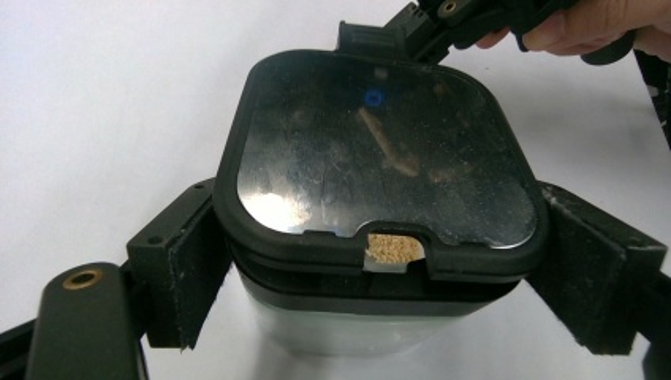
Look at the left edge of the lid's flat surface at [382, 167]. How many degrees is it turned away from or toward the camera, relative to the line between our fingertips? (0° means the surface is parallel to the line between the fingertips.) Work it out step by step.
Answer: Normal (right, down, forward): x=0.10, y=-0.55, z=-0.83
Line between the fingertips: x=1.00, y=0.00, z=0.00
Result: 6 deg toward the camera
